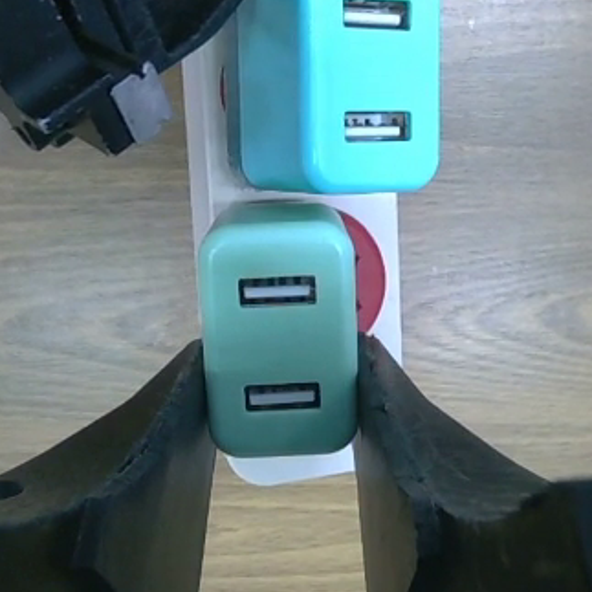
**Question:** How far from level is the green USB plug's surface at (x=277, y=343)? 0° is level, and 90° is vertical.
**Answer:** 8 deg

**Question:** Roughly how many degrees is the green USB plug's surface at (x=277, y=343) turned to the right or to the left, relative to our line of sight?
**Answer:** 1 deg right

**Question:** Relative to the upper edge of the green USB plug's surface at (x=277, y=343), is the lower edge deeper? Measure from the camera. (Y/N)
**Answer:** Y

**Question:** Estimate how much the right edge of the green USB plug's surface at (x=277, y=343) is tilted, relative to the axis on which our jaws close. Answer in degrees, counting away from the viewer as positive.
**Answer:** 4

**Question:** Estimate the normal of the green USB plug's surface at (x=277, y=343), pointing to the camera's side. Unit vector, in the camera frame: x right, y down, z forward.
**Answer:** x=0.05, y=0.19, z=-0.98

